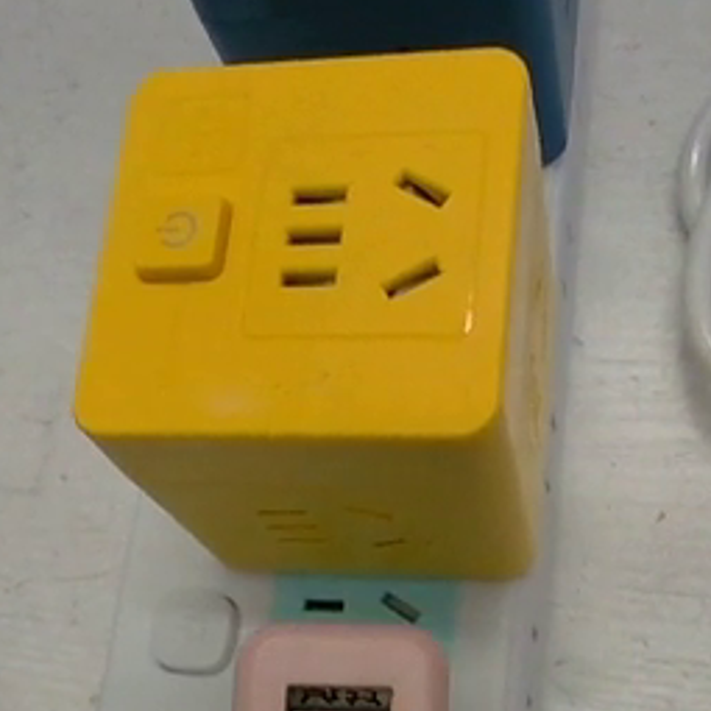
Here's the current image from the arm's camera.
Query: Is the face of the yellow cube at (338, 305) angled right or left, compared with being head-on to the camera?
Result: Left
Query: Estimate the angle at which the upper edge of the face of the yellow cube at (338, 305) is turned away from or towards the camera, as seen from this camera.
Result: Away from the camera by 31°
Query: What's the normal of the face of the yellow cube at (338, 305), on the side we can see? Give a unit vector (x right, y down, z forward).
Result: (-0.21, -0.46, -0.86)
